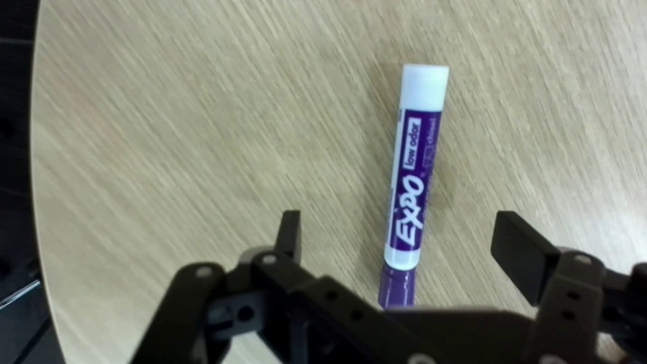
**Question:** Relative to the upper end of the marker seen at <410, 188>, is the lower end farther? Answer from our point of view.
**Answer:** Yes.

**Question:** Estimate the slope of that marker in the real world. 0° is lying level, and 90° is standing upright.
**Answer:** 2 degrees.

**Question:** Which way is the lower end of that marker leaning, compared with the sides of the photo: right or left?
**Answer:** Left.

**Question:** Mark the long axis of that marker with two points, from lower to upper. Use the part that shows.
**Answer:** <391, 309> and <430, 65>

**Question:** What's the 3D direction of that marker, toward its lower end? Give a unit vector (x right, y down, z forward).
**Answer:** x=-0.07, y=0.95, z=0.31

